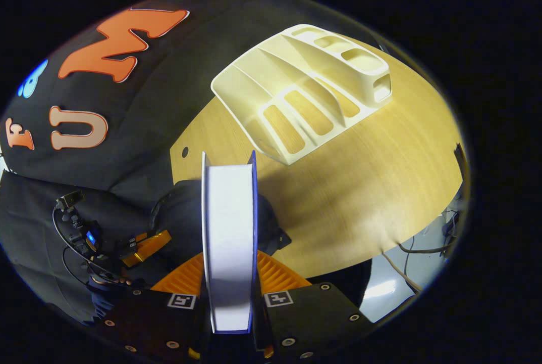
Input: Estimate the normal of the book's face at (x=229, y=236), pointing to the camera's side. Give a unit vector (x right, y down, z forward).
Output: x=0.25, y=-0.17, z=-0.95
